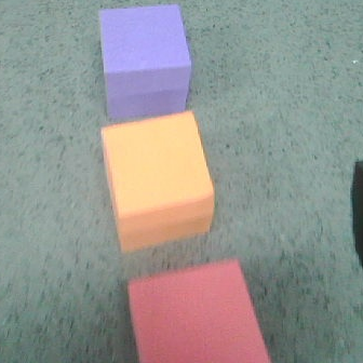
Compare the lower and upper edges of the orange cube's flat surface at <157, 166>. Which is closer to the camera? the lower edge
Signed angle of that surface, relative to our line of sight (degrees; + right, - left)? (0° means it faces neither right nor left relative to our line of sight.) 1
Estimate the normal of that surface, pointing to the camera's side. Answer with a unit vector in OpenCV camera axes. [0.05, -0.44, -0.90]
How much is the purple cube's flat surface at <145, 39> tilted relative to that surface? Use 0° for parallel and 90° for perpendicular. 1°
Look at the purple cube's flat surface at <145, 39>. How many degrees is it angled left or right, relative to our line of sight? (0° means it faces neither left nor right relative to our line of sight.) 0°
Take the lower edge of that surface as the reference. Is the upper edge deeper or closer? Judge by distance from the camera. deeper
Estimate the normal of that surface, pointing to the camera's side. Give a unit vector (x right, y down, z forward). [0.06, -0.44, -0.90]
